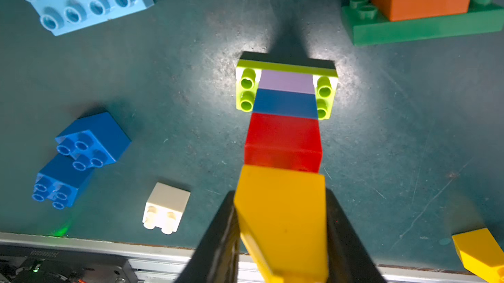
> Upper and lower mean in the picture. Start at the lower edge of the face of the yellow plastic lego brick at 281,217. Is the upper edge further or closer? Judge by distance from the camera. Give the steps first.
Normal (right, down, forward): [-0.10, -0.52, -0.85]
Result: further
